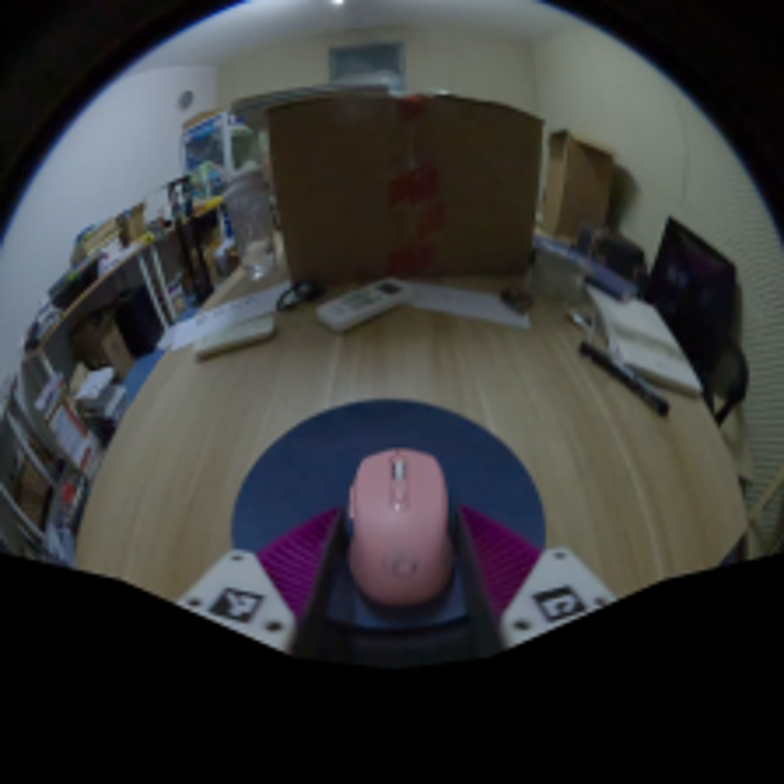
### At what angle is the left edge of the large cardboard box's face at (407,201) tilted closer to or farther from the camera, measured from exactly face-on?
10° closer

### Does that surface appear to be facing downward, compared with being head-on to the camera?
yes

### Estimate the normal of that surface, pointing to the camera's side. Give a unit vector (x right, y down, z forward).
(0.12, 0.71, -0.70)

